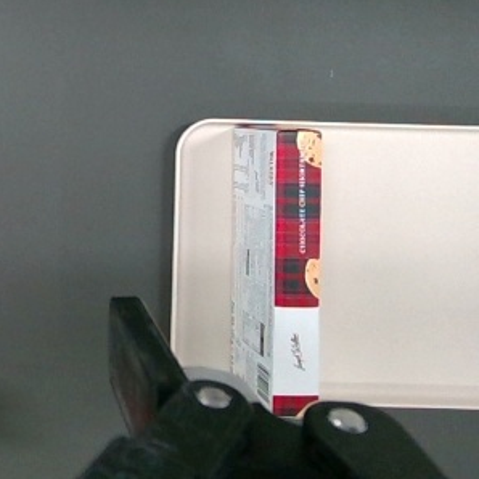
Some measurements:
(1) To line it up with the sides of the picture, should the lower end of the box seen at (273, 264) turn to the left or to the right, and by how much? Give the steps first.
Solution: Ends: lower (271, 413); upper (275, 127)
Result: Turn it 1° to the right
